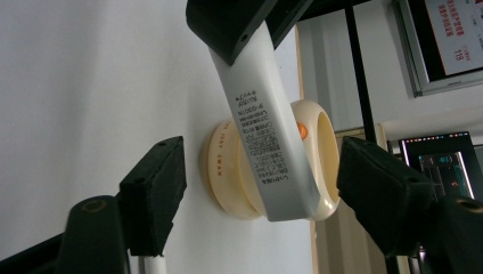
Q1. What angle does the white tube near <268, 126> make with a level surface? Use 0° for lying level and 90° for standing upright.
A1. 4°

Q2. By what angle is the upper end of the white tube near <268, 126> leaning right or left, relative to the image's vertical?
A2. Left by 18°

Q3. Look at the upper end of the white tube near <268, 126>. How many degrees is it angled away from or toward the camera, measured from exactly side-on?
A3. Toward by 6°

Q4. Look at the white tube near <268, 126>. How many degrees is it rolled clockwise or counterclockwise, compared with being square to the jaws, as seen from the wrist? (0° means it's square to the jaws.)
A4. Counterclockwise by 20°

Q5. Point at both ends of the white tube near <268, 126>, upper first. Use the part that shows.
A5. <236, 33> and <299, 220>

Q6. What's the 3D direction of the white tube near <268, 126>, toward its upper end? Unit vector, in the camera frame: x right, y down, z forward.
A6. x=-0.33, y=-0.94, z=-0.10

